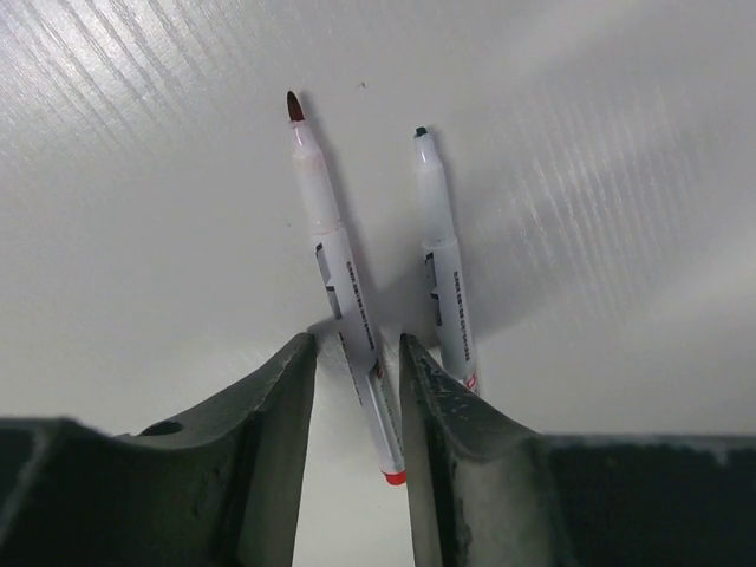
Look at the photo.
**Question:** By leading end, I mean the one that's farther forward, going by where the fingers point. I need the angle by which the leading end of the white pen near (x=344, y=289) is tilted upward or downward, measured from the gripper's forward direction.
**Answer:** Upward by 66 degrees.

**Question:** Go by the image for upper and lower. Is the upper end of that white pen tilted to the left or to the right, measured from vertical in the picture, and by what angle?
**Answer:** To the left by 16 degrees.

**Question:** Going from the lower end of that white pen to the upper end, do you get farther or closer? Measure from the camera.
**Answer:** Closer.

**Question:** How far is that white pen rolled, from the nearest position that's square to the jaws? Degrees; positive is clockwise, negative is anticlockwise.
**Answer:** -13

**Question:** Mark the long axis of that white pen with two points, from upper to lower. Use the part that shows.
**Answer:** (x=289, y=92) and (x=400, y=484)

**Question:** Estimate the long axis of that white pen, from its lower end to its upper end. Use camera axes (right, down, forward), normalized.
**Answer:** (-0.22, -0.88, -0.42)

